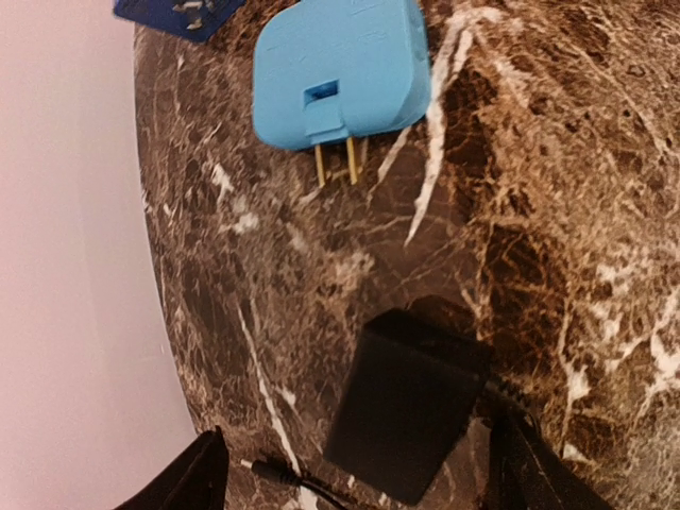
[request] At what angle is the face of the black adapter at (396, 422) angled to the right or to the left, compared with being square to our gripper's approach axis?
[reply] 36° left
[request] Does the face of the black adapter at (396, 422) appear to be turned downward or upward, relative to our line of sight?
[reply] down
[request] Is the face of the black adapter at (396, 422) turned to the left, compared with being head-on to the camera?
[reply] yep
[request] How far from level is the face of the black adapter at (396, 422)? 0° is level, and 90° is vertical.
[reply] 3°
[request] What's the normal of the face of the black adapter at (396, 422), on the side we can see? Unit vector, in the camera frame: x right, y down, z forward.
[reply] [-0.56, 0.09, -0.82]
